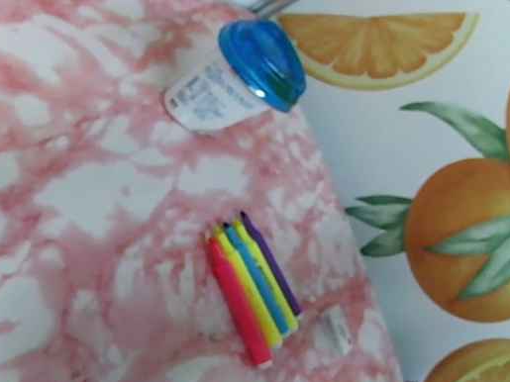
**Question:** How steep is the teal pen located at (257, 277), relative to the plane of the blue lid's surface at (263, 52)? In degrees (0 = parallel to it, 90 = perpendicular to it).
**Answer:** 1°

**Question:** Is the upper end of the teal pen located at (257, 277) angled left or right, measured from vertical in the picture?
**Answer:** left

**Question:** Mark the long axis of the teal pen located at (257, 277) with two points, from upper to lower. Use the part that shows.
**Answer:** (227, 222) and (288, 333)

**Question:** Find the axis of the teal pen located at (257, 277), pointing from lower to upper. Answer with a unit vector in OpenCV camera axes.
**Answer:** [-0.47, -0.88, 0.02]

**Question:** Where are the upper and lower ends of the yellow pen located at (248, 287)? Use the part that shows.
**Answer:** (218, 227) and (279, 347)

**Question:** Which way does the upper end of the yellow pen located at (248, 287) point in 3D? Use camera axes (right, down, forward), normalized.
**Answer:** [-0.44, -0.90, 0.05]

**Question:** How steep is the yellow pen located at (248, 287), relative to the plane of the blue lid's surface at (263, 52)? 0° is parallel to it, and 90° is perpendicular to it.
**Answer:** 2°

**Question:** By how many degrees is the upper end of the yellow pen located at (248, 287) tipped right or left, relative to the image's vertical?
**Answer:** 27° left

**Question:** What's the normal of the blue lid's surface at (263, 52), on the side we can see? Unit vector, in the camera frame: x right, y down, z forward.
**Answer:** [0.59, -0.30, -0.75]

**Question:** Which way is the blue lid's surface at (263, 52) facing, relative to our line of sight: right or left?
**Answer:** right

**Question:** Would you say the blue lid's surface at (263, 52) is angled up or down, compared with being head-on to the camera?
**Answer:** up

